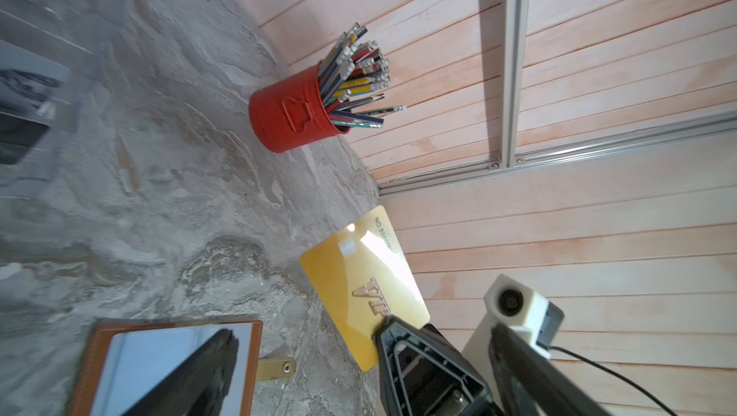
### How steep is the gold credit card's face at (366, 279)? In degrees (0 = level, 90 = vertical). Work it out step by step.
Normal (right, down, forward): [0.35, 0.18, -0.92]
Up: [0.92, -0.15, -0.37]
Result: 51 degrees

